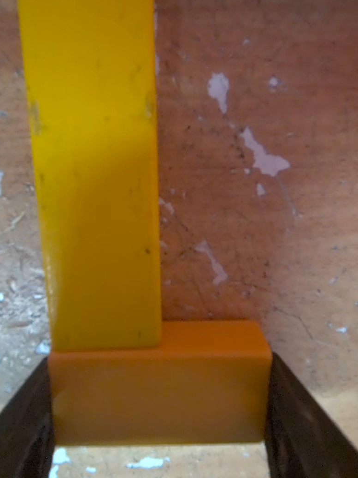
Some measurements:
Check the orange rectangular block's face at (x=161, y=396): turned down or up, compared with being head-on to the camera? down
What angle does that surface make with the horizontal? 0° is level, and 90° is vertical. 3°
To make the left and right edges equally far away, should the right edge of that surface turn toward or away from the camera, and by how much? turn it 2° toward the camera
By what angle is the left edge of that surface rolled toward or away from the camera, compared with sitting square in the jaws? 2° toward
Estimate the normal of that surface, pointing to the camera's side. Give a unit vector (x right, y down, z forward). (0.08, 0.28, -0.96)
